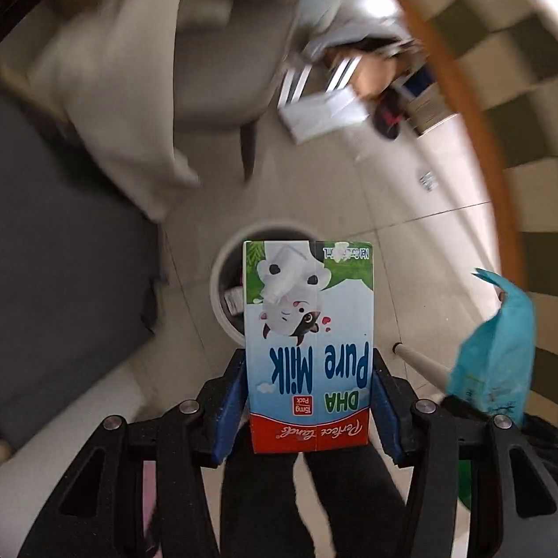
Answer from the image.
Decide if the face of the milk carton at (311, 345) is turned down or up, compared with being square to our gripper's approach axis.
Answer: Up.
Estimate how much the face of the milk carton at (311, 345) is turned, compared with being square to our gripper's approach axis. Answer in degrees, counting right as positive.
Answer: 4
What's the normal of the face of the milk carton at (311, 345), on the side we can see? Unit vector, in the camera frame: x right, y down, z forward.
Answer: [-0.01, -0.06, -1.00]
